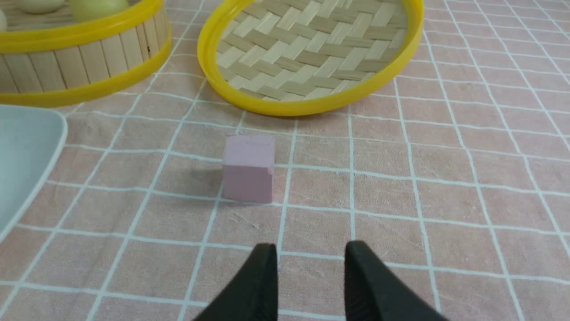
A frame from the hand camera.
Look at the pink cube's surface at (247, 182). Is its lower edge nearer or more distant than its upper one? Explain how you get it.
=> Normal (right, down, forward): [-0.07, 0.66, -0.75]
Result: more distant
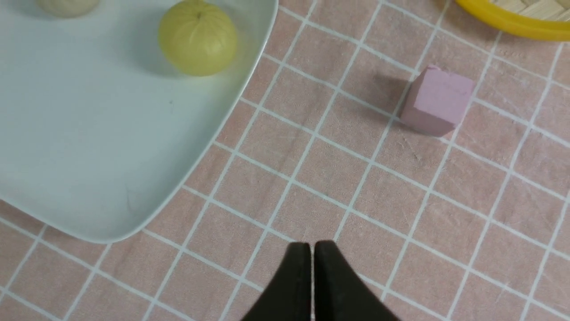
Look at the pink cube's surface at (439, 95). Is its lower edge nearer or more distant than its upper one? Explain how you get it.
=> Normal (right, down, forward): [0.01, -0.19, -0.98]
Result: nearer
